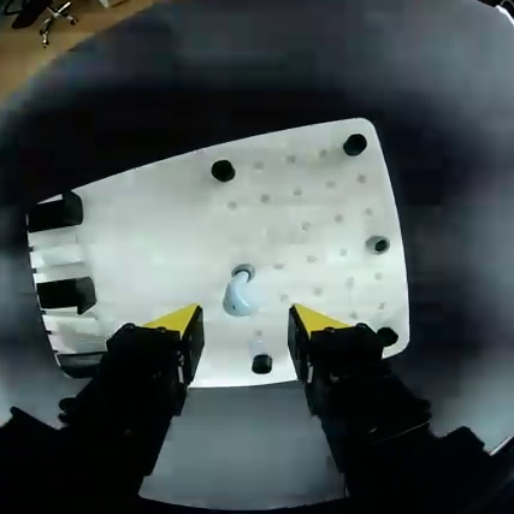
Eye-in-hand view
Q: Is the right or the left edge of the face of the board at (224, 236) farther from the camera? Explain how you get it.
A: Normal (right, down, forward): x=-0.08, y=0.10, z=-0.99
Result: Left.
